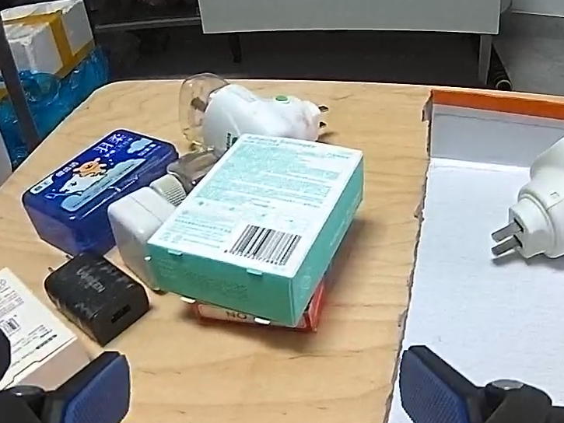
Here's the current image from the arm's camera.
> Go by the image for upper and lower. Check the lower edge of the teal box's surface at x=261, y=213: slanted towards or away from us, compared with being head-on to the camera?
towards
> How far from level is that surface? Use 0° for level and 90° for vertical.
1°
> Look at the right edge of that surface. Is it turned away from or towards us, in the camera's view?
towards
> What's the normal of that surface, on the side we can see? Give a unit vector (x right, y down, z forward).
x=-0.08, y=-0.78, z=-0.62
